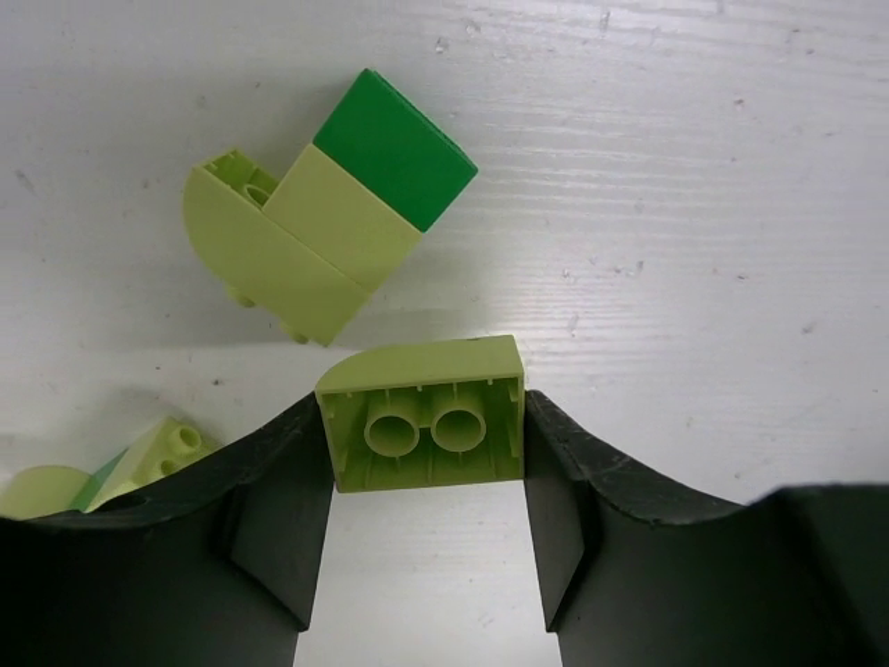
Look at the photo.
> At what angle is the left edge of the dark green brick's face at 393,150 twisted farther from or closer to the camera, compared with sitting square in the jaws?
Closer by 6°
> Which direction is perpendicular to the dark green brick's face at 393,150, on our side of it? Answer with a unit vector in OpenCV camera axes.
[0.09, 0.43, -0.90]
